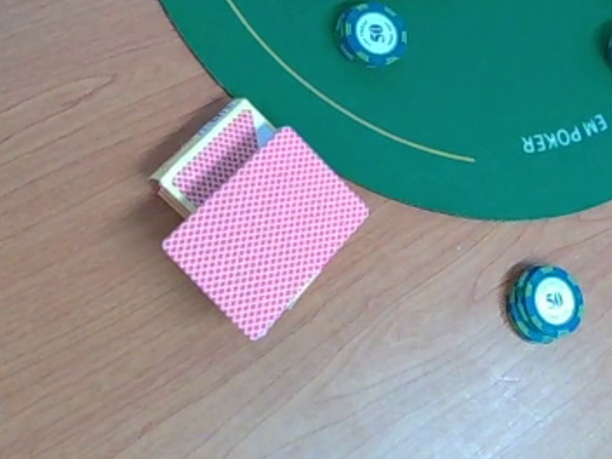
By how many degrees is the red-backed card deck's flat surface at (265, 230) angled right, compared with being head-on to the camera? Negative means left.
17
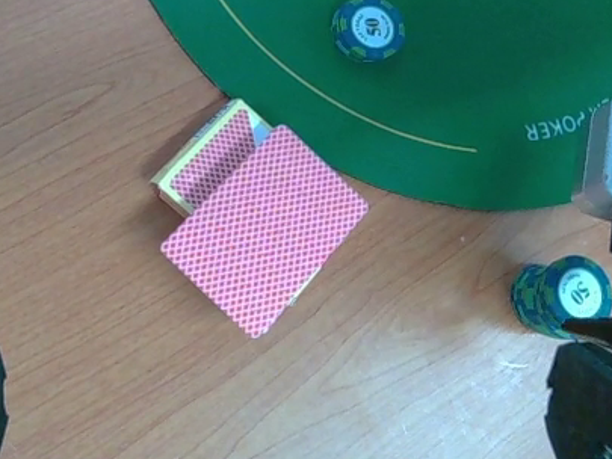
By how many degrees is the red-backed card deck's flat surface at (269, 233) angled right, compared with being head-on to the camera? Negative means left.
13
